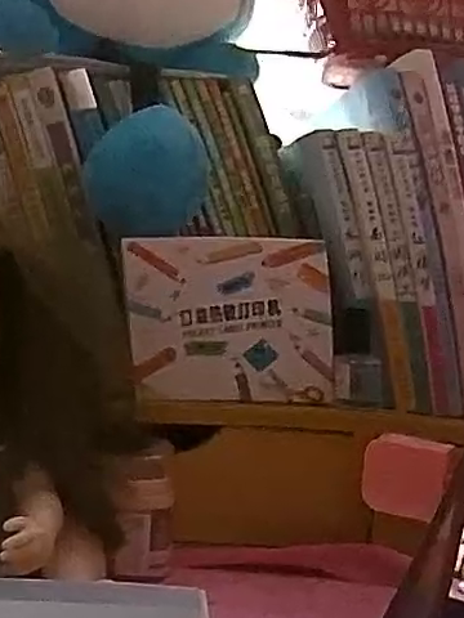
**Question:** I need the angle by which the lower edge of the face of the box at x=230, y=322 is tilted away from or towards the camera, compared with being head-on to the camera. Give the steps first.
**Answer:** Normal (right, down, forward): (0.10, -0.02, -0.99)
Result: 0 degrees

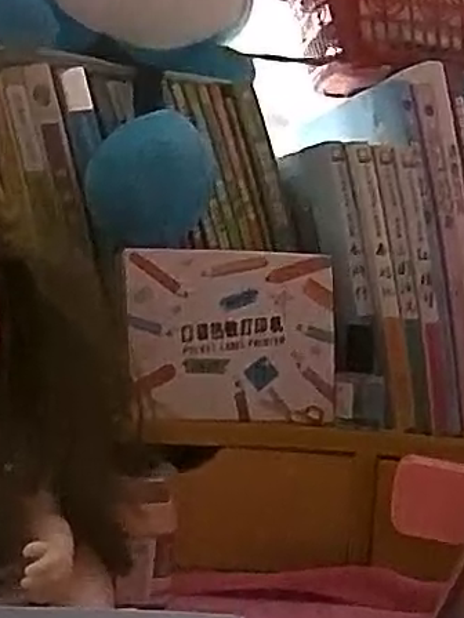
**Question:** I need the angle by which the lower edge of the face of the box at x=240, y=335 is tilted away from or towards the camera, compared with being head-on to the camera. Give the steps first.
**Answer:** Normal (right, down, forward): (0.20, -0.04, -0.98)
Result: Towards by 1 degree

